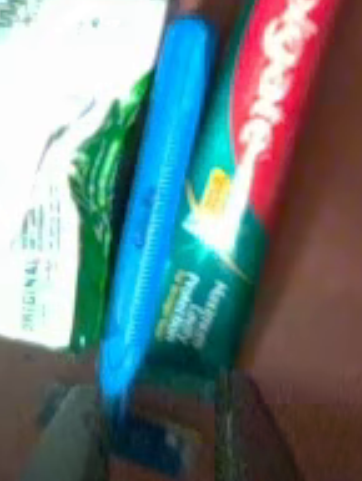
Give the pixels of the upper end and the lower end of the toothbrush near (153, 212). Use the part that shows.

(194, 17) and (110, 416)

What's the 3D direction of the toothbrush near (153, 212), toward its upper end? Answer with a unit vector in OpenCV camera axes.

x=0.21, y=-0.92, z=-0.33

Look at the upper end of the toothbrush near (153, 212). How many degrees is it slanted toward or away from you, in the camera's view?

19° toward me

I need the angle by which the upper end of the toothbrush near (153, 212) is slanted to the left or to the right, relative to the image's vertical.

12° to the right

